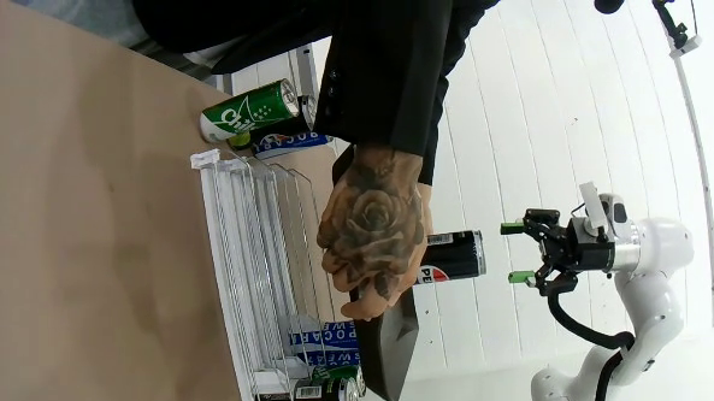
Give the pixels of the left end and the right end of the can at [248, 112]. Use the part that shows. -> [201, 130] and [296, 96]
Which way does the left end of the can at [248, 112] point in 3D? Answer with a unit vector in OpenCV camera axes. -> [-0.94, 0.20, 0.27]
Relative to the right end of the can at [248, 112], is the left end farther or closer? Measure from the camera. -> farther
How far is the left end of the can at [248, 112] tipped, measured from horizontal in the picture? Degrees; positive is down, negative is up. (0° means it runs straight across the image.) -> 20
